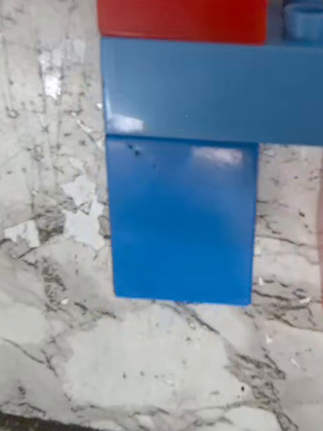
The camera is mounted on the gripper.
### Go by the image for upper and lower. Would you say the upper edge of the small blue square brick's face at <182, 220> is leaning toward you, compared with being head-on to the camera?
Yes

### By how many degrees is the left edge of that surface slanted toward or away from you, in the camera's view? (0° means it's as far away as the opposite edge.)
Away by 7 deg

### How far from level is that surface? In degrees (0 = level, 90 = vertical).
4 deg

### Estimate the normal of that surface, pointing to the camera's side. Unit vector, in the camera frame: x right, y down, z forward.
(-0.13, 0.55, -0.82)

